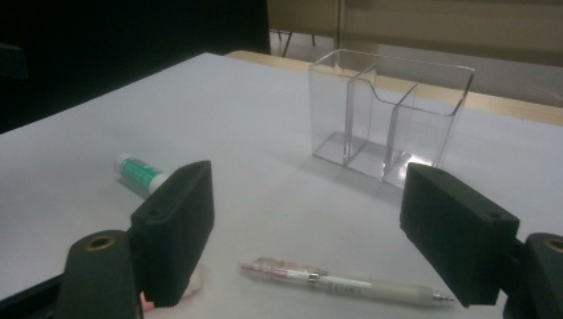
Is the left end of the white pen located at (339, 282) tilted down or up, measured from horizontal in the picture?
up
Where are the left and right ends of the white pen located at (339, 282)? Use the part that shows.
(239, 263) and (456, 303)
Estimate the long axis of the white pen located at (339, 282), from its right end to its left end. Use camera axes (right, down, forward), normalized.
(-0.96, -0.07, 0.27)
